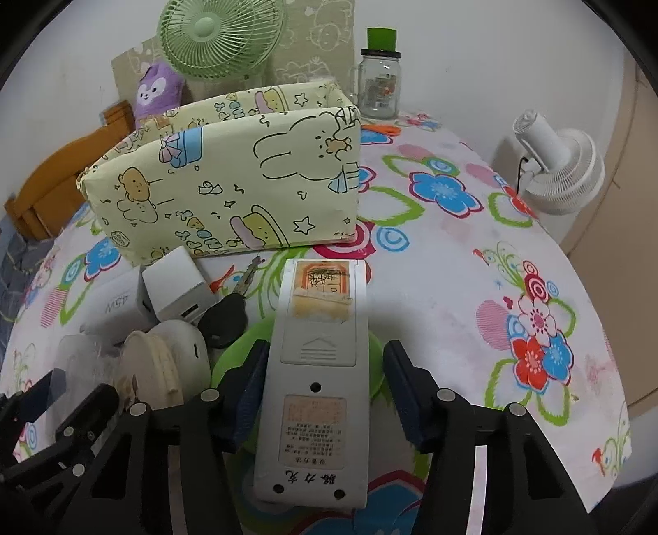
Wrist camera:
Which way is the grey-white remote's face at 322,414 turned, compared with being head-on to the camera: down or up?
Up
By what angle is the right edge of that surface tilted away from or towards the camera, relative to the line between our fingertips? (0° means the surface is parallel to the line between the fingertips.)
Towards by 1°
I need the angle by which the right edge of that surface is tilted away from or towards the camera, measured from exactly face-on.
Towards by 2°
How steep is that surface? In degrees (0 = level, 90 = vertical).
2°
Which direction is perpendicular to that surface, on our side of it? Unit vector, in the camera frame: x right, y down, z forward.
x=-0.01, y=-0.67, z=-0.74
